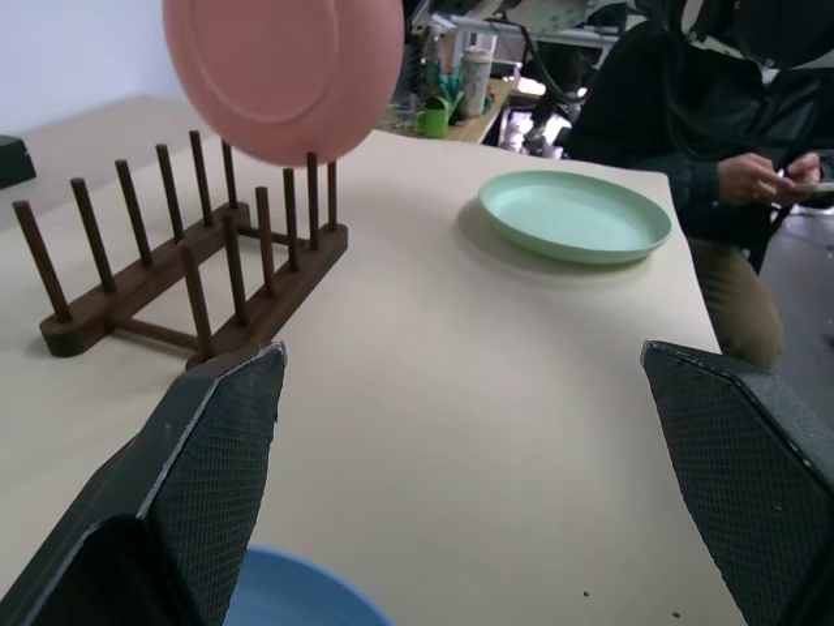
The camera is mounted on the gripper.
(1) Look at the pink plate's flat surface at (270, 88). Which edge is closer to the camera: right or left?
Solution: right
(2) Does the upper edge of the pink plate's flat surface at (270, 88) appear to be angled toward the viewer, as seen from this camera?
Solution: yep
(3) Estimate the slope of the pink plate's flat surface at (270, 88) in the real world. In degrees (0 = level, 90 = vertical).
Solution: 89°
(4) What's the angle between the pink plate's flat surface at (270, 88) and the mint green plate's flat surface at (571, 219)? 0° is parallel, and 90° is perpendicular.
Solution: 88°
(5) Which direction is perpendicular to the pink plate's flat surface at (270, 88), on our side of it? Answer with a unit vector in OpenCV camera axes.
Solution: (-0.31, 0.51, -0.80)
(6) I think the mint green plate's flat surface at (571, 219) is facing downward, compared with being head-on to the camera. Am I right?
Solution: nope
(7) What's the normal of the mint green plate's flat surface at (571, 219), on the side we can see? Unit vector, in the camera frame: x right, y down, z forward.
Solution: (0.07, -0.81, -0.59)
